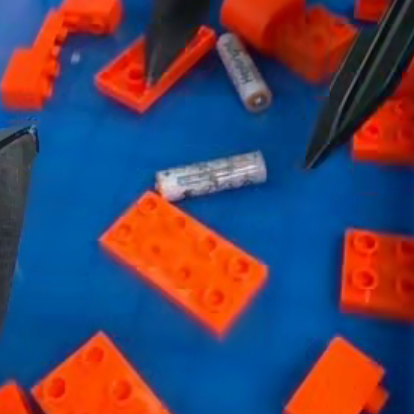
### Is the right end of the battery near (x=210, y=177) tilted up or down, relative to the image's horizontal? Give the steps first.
Ends: right (x=265, y=165); left (x=156, y=188)
Result: Up.

